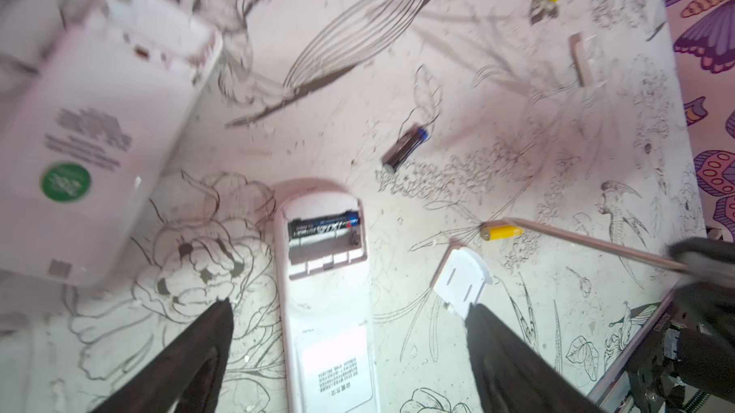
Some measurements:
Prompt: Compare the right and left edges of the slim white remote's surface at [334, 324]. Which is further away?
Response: The right edge

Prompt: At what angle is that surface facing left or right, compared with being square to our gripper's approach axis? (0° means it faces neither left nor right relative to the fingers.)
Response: 28 degrees right

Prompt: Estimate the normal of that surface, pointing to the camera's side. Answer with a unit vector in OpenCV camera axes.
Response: [0.49, 0.06, -0.87]

